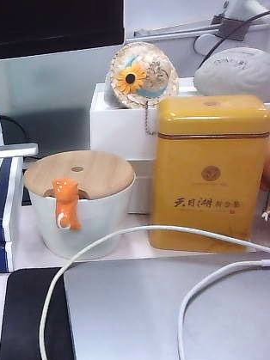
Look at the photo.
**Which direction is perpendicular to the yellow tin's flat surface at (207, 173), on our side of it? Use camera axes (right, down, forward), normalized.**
[-0.04, 0.43, -0.90]

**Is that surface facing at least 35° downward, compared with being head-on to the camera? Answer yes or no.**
no

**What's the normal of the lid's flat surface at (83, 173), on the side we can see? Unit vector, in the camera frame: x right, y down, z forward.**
[0.05, -0.89, -0.46]

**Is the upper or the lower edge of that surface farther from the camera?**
the upper edge

